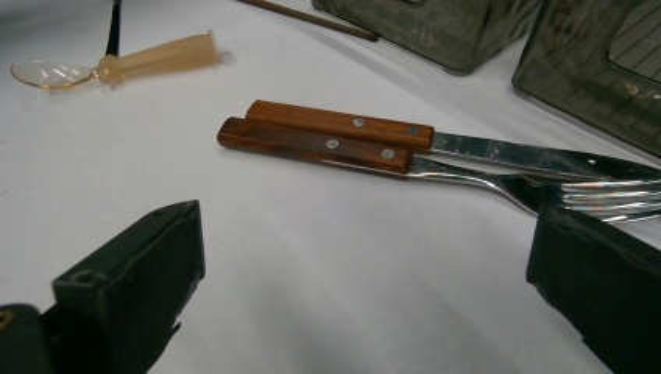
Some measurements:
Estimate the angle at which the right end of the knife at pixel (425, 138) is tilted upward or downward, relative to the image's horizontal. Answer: 10 degrees down
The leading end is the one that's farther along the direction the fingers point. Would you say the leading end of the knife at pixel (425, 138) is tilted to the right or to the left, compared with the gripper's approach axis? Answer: left
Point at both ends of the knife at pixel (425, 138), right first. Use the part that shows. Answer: (658, 179) and (247, 108)
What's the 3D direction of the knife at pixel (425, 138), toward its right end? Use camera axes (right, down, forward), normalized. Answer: [0.96, 0.20, -0.19]
